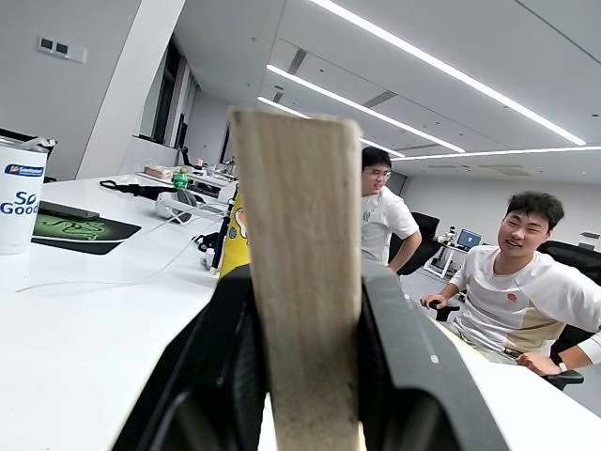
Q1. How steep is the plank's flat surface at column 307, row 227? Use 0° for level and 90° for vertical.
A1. 89°

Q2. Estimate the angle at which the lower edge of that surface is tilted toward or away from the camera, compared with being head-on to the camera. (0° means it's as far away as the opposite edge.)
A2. 7° away

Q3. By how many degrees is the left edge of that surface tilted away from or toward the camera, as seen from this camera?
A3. 0°

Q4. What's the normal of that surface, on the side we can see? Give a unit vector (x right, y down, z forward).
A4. (-0.03, 0.12, -0.99)

